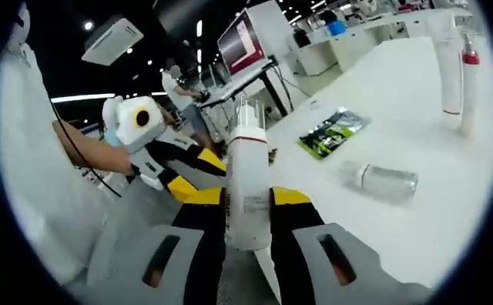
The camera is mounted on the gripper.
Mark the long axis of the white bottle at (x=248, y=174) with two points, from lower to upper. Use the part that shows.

(x=247, y=250) and (x=248, y=98)

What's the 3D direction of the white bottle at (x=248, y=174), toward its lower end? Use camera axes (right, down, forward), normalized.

[-0.01, 0.94, -0.33]

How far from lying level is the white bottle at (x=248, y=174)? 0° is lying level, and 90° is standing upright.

34 degrees

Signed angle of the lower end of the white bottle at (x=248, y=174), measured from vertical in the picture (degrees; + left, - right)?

0

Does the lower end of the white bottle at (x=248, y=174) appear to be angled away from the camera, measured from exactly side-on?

no

